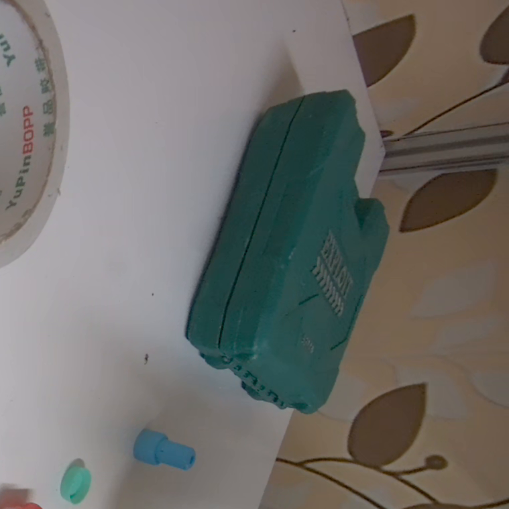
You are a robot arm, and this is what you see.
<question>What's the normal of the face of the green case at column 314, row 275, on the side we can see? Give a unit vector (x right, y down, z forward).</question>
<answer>x=0.94, y=0.09, z=-0.32</answer>
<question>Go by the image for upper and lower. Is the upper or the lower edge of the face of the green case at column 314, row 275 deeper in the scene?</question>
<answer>The lower edge</answer>
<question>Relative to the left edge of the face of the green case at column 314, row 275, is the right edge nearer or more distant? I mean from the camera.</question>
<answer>More distant</answer>
